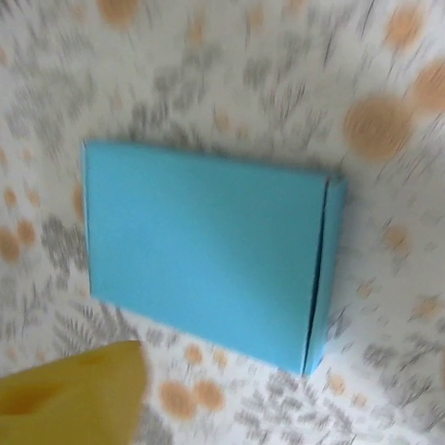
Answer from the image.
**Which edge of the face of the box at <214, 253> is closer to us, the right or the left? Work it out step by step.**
Normal (right, down, forward): (-0.55, 0.21, -0.81)
Result: the right edge

